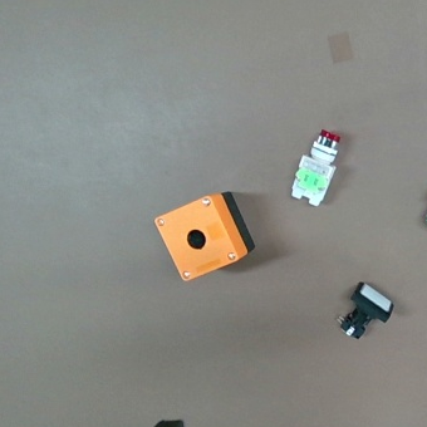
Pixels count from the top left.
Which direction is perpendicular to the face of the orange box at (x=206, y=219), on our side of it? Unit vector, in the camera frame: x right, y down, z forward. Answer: [-0.37, 0.12, -0.92]
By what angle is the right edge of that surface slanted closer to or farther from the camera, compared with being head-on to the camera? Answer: 23° closer.
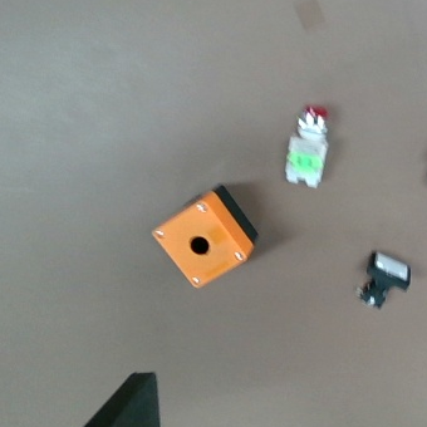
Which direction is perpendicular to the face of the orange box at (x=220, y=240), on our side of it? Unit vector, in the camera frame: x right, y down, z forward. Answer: [-0.29, 0.33, -0.90]
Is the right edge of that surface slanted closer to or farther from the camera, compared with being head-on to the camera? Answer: Closer.
